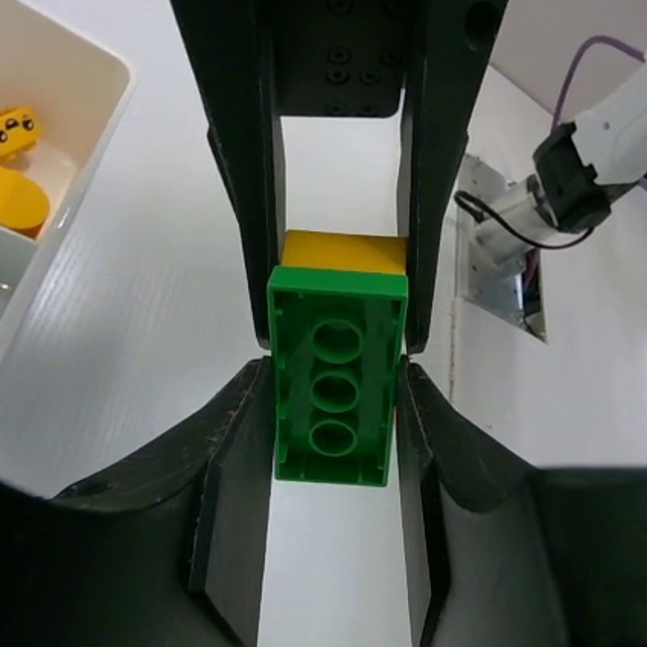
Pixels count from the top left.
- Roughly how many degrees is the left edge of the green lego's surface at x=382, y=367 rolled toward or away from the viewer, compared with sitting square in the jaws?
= Away from the viewer by 3 degrees
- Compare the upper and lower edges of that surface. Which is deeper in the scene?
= The lower edge
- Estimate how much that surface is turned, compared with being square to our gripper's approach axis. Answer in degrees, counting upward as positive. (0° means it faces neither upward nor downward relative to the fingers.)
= 21
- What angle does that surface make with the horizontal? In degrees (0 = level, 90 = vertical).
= 65 degrees
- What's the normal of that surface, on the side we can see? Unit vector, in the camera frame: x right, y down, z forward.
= x=-0.11, y=0.51, z=-0.85
